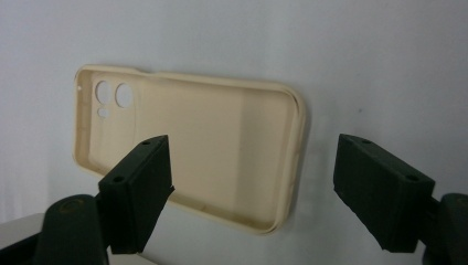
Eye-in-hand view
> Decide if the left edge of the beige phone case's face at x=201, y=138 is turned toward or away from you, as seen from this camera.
away from me
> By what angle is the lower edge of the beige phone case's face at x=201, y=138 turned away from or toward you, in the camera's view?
7 degrees away from me
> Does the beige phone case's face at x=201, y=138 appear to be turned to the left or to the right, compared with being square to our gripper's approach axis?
to the left
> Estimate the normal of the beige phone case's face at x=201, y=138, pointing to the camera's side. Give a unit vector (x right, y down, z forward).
x=-0.41, y=0.08, z=-0.91
